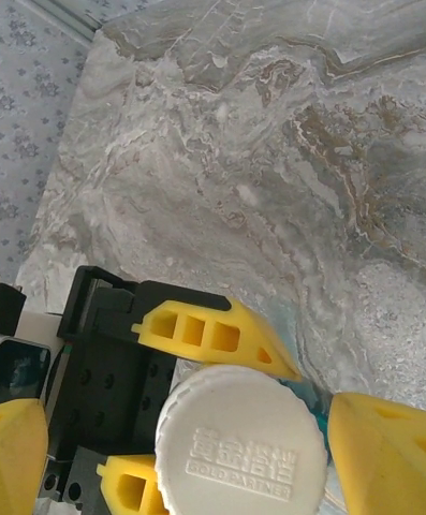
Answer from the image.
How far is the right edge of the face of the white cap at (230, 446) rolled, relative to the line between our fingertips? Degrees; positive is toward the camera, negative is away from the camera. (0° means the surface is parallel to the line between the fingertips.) 4
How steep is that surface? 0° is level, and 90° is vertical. 39 degrees.
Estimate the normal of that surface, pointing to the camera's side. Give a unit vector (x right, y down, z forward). [-0.01, -0.23, -0.97]
